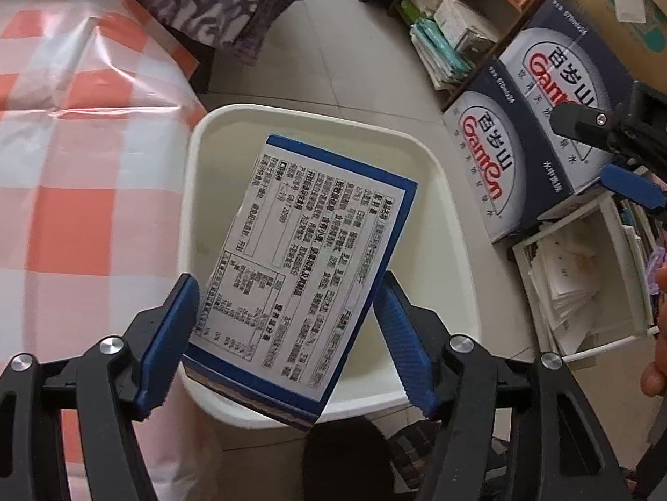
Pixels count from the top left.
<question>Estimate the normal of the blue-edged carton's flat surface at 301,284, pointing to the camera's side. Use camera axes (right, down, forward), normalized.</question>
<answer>[-0.08, -0.09, -0.99]</answer>
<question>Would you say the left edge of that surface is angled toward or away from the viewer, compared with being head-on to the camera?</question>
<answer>Away</answer>
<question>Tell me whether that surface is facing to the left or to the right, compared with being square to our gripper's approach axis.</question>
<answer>Left</answer>
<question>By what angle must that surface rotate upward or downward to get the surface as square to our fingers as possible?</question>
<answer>Turn it 30 degrees down</answer>
